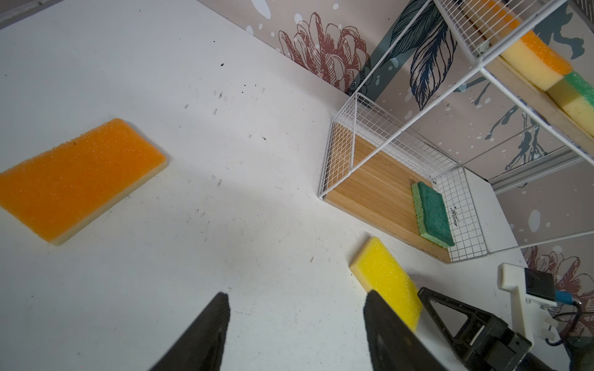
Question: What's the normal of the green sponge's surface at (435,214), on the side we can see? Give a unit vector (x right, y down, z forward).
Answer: x=0.44, y=-0.46, z=-0.77

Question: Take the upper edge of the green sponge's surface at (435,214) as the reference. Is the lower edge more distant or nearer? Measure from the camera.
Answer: nearer

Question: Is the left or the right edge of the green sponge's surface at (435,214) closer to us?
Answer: the left edge

